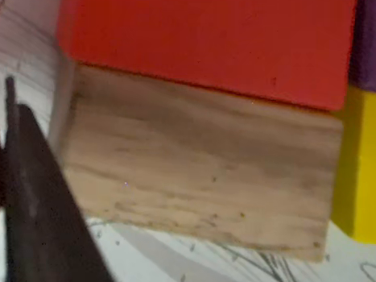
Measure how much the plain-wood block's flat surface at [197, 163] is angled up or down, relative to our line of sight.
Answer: Down by 28 degrees
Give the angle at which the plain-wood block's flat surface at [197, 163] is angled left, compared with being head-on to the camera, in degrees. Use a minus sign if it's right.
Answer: -25
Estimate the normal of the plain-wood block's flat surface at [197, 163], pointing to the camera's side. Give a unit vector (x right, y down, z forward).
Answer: (0.38, 0.41, -0.83)
